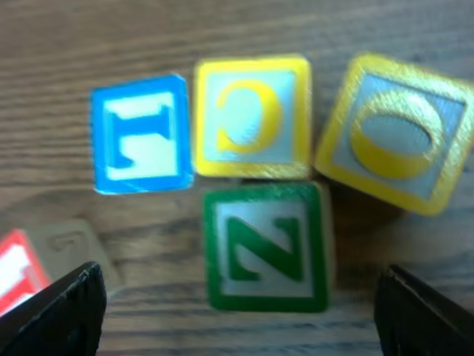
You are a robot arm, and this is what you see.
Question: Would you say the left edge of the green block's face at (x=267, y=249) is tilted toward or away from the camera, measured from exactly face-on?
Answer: away

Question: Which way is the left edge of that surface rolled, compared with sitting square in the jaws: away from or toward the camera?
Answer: away

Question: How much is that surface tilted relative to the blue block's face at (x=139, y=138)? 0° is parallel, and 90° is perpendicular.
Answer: 3 deg

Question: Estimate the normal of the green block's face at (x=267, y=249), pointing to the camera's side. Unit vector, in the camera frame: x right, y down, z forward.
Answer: x=-0.27, y=0.06, z=-0.96

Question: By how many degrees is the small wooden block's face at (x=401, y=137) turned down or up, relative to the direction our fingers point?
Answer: up by 28 deg

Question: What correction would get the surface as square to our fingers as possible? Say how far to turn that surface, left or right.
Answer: turn it right by 20 deg

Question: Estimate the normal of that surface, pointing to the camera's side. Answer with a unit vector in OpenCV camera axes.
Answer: x=-0.31, y=0.03, z=-0.95

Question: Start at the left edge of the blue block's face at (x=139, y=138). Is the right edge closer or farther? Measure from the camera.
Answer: closer

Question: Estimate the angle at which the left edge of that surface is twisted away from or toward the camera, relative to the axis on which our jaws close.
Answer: away by 17 deg

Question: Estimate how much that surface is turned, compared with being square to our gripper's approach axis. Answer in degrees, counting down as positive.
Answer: -28

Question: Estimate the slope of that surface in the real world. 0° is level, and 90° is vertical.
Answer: 1 deg

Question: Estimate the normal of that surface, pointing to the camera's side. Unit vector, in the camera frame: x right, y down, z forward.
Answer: x=-0.29, y=0.02, z=-0.96

